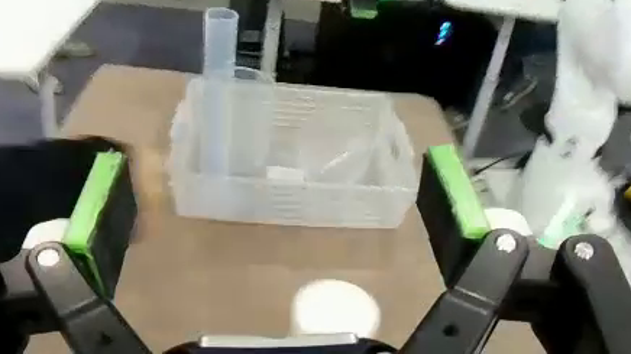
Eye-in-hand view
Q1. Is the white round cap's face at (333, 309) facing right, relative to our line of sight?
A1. yes

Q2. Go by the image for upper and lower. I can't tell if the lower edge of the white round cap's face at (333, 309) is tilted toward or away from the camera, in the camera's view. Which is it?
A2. toward

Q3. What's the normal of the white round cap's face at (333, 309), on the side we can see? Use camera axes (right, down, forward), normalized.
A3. (0.15, -0.77, -0.62)

